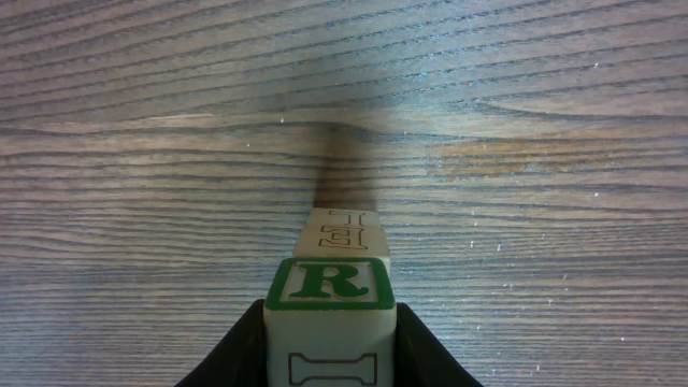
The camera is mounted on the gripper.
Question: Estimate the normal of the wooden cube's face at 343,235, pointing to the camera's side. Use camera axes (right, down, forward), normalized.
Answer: (0.03, -0.98, -0.20)

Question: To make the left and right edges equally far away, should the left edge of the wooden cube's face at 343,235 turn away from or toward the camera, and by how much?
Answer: Turn it away from the camera by 5 deg.

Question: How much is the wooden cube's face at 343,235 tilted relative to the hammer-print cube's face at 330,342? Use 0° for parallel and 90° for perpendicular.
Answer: 84 deg.

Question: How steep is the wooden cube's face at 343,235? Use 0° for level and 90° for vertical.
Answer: 89 deg.

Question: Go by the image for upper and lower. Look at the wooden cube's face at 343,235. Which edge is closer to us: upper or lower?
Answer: The lower edge.

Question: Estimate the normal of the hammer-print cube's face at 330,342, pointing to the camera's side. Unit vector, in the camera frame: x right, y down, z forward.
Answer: (0.01, 0.10, -0.99)

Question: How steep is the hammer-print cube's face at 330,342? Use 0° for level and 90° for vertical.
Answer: 7 deg.

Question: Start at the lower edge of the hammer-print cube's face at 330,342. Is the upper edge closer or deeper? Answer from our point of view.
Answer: Closer.

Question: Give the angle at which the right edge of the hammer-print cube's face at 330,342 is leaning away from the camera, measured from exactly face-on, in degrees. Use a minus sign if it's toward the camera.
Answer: -2

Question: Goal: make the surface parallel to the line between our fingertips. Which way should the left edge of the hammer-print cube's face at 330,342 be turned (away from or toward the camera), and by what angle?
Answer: 0 deg.

